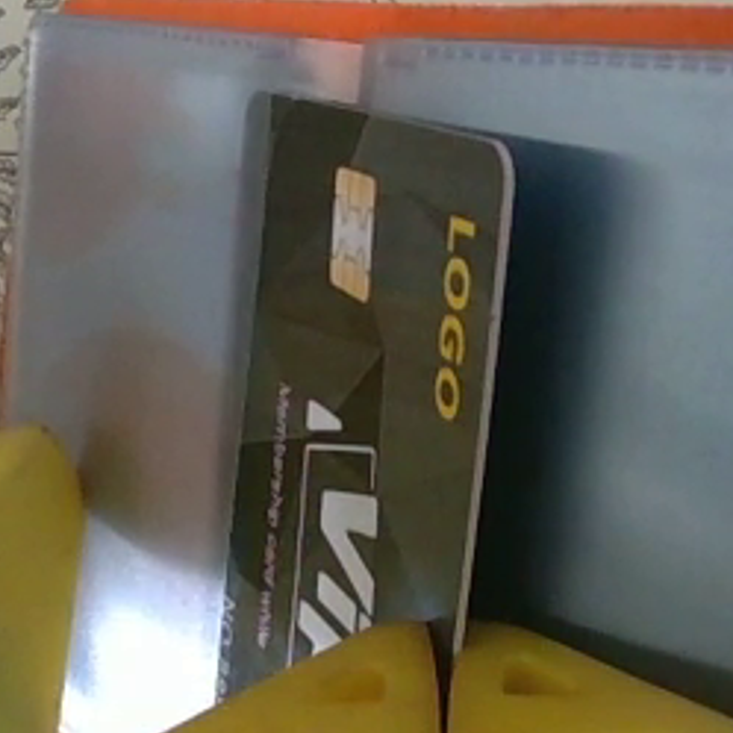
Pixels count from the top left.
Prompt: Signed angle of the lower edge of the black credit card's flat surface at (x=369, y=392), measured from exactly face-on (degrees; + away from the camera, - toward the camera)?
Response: 7

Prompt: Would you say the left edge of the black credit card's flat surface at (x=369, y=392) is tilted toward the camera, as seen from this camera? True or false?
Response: False

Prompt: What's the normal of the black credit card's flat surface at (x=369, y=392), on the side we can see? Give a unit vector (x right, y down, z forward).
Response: [-0.85, 0.05, -0.53]

